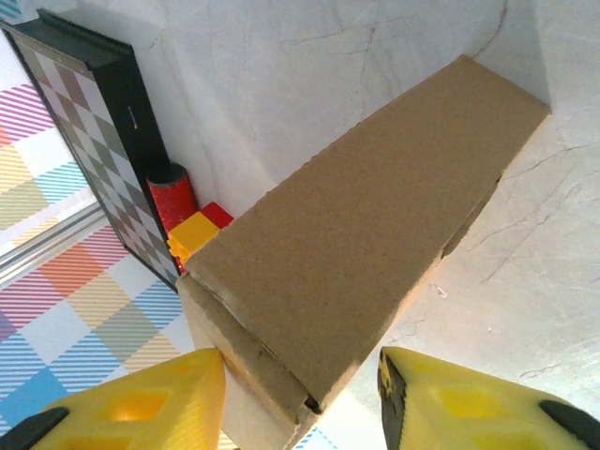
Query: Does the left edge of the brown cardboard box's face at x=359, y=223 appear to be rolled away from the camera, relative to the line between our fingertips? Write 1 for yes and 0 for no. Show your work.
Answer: Normal (right, down, forward): x=0.14, y=-0.54, z=-0.83
Line between the fingertips: x=1.00, y=-0.01, z=0.00
Result: 0
